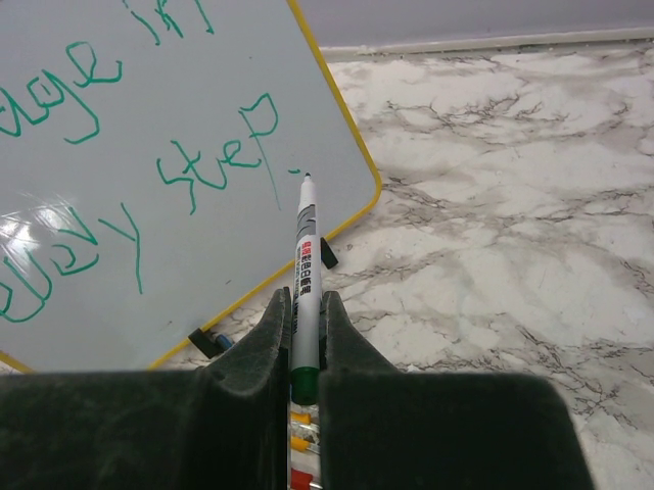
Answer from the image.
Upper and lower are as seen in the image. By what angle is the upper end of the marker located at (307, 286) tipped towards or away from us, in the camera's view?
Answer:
56° away from us
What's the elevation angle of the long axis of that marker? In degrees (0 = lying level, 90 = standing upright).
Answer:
24°
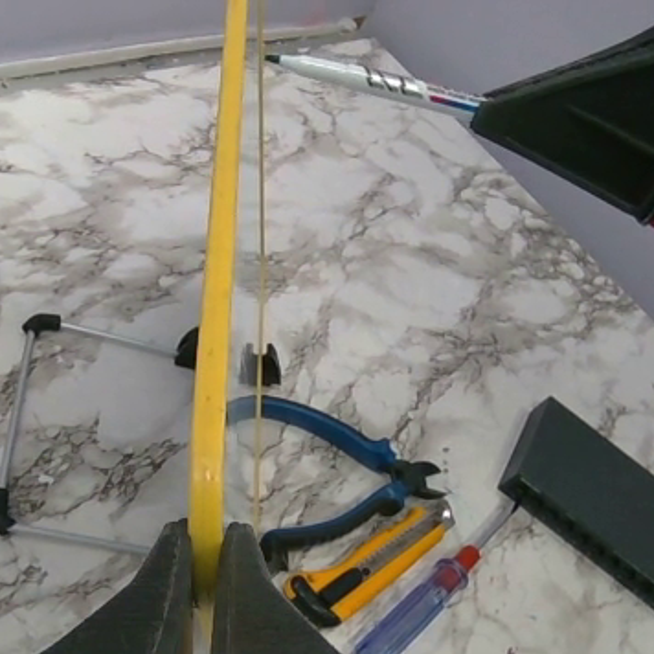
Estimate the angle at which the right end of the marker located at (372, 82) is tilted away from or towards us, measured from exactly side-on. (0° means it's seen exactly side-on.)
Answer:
4° away from us
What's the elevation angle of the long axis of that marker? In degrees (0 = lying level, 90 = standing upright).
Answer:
12°
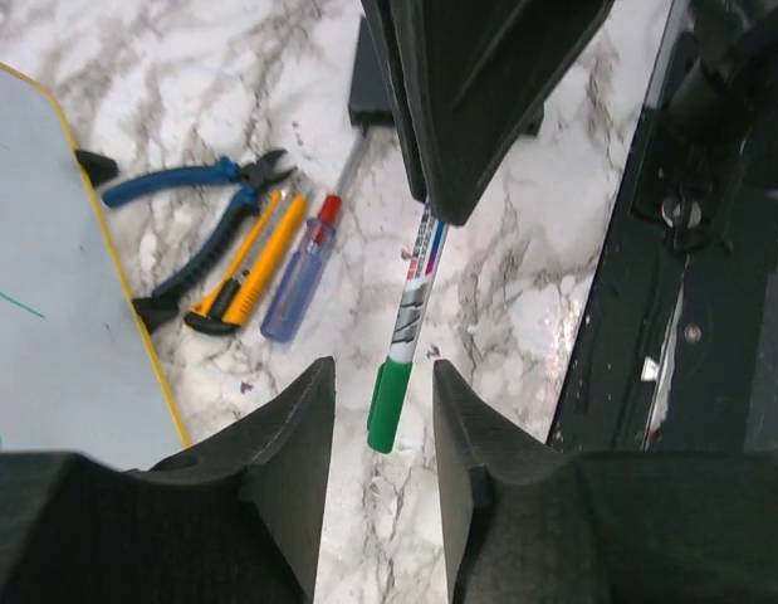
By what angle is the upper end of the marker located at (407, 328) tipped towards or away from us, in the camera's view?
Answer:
22° towards us
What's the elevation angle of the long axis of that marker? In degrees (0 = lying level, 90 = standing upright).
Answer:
36°
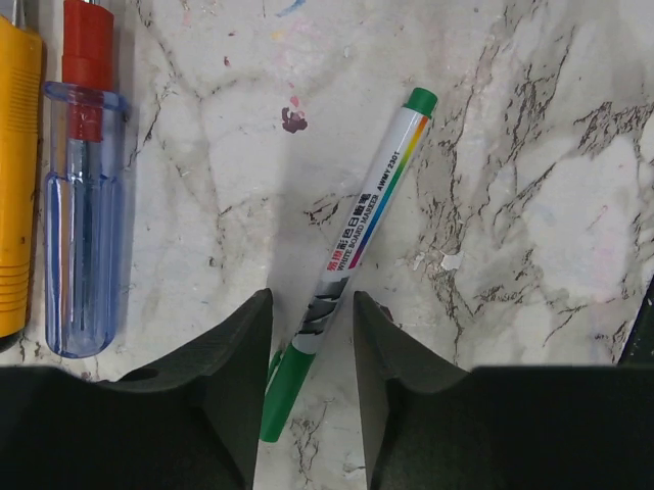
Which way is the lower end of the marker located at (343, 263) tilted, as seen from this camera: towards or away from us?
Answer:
away from us
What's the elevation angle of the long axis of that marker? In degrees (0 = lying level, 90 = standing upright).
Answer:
2°
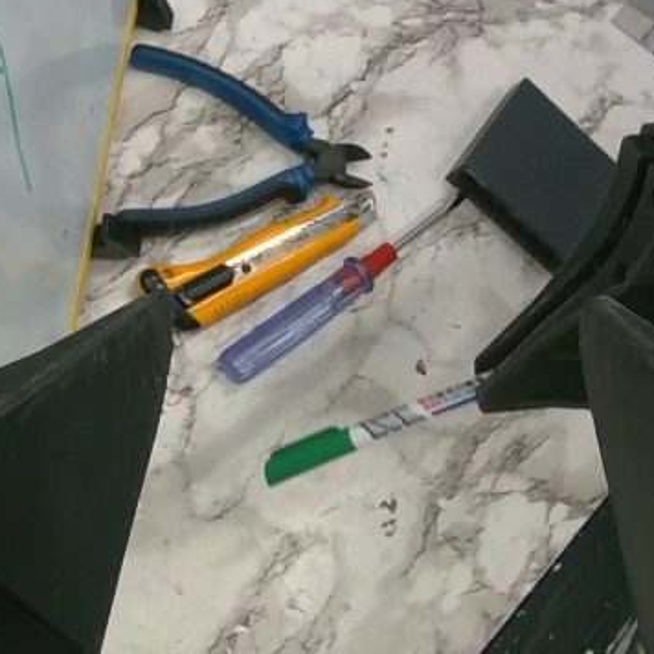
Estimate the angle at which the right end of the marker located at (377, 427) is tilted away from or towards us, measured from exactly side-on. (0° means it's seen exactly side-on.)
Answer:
13° towards us
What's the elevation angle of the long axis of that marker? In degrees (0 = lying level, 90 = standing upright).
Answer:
38°
